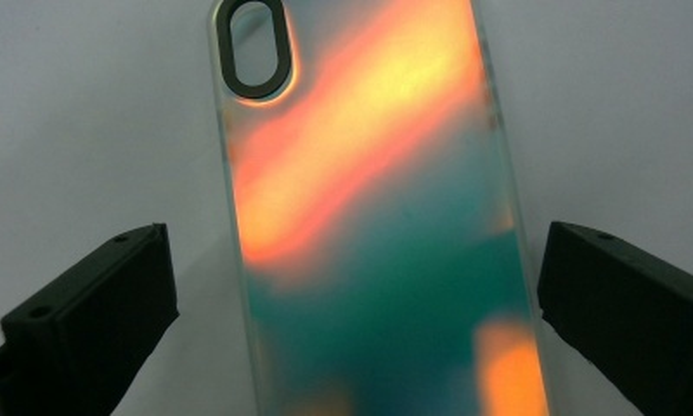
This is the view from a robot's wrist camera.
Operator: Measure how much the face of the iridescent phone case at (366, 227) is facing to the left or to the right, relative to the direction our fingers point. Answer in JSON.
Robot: {"direction": "left", "degrees": 7}
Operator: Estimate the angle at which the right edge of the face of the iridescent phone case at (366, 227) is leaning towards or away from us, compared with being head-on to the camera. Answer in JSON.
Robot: {"direction": "towards", "degrees": 1}
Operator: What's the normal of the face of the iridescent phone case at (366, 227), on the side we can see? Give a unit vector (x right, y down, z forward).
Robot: (-0.07, -0.07, -1.00)
